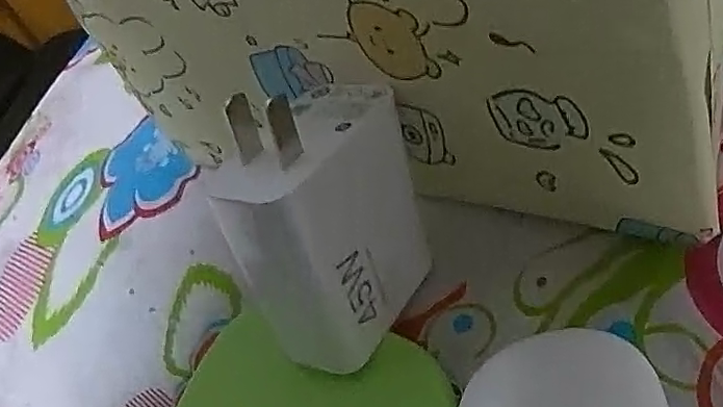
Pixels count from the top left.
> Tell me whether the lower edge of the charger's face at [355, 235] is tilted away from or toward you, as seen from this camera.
Away
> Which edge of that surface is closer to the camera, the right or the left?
Left
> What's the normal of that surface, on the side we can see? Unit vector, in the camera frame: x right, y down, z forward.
(0.78, 0.18, -0.60)
